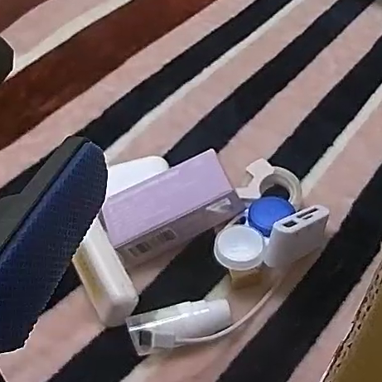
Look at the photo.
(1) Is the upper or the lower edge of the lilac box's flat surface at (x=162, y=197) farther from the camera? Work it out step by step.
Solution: Normal (right, down, forward): [-0.31, -0.49, -0.82]
Result: The upper edge
